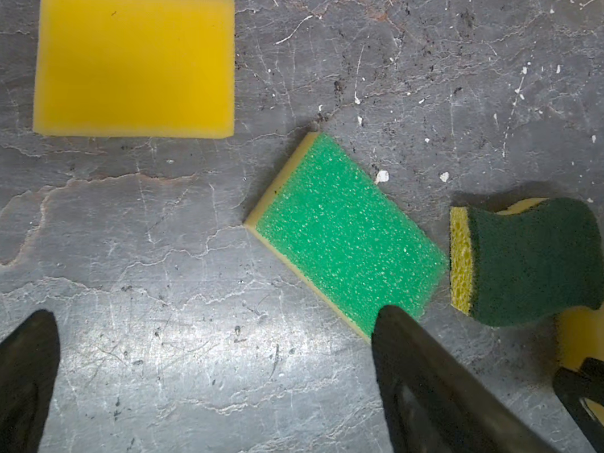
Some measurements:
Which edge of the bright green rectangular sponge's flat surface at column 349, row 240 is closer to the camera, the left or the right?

The left edge.

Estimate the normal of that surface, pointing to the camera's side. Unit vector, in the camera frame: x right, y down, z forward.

x=0.46, y=0.14, z=-0.87

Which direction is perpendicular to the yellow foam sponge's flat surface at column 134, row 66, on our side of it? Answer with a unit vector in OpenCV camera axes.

x=0.48, y=0.15, z=-0.87

